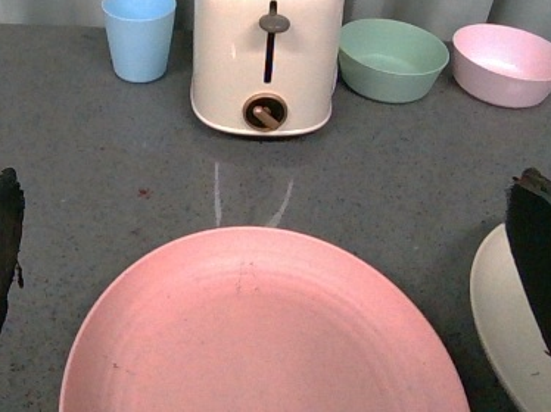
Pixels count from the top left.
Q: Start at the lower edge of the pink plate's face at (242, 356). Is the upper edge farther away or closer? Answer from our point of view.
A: Farther away
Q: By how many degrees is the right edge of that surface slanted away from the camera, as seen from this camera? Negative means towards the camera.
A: 5
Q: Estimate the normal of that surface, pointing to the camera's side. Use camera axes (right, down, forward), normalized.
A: x=0.11, y=-0.71, z=-0.69
